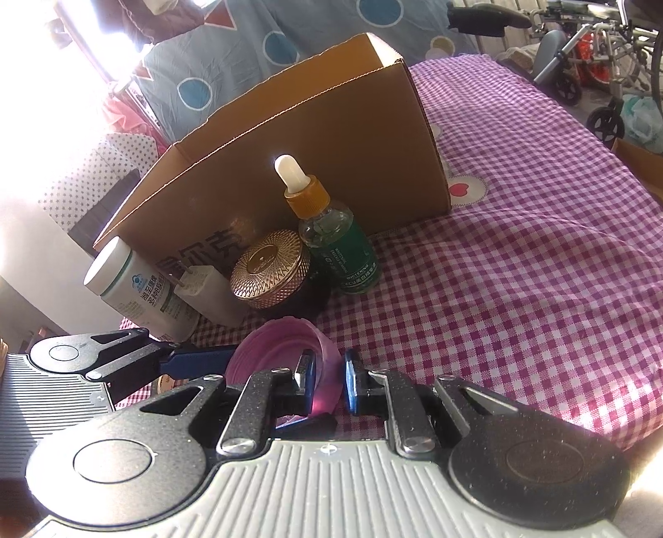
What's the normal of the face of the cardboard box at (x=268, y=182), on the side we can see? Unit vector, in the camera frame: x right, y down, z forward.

x=-0.02, y=0.76, z=-0.65

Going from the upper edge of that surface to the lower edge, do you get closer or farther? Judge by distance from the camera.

Farther

